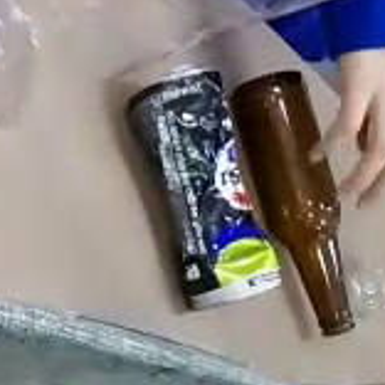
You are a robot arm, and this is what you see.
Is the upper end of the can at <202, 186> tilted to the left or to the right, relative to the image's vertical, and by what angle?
to the left by 17 degrees
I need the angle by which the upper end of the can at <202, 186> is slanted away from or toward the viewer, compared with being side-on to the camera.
away from the viewer by 2 degrees
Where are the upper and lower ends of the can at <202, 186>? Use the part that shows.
<168, 71> and <237, 301>
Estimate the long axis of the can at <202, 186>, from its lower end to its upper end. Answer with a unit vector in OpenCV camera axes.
(-0.30, -0.95, 0.03)
